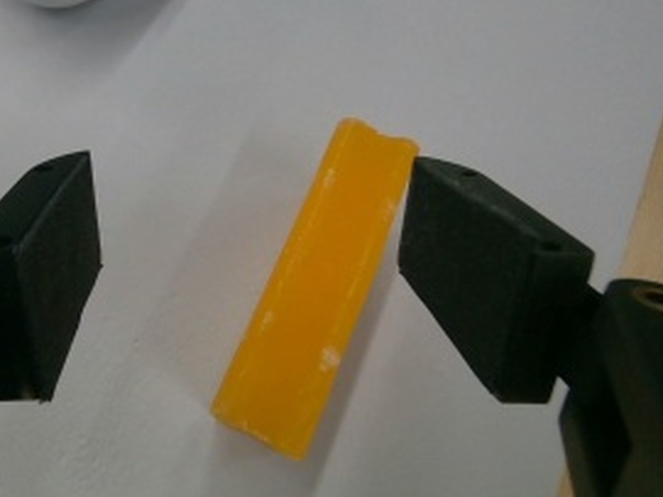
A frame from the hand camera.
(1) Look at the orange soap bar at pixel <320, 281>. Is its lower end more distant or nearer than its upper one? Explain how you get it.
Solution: Ends: lower <261, 442>; upper <376, 127>
Axis, upper to lower (right, down, forward): (-0.31, 0.87, -0.39)
Result: nearer
